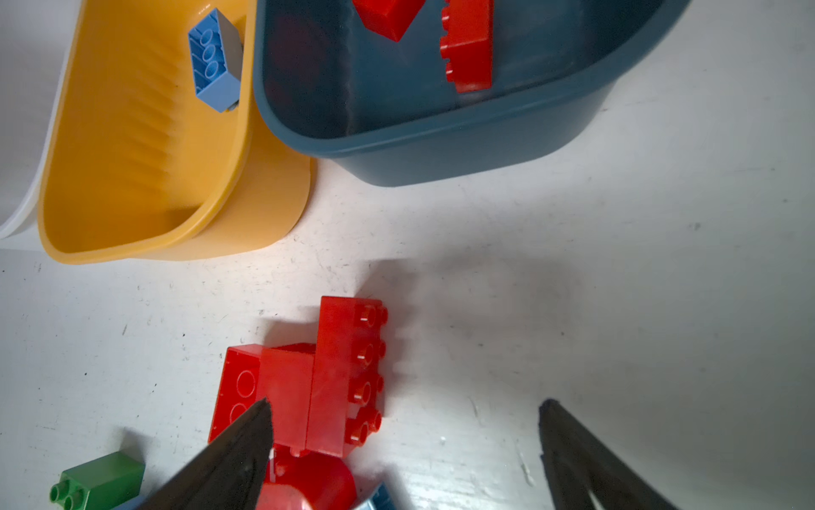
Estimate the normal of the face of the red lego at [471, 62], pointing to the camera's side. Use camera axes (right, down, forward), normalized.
(-0.13, 0.98, -0.17)
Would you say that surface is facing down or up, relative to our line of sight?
down
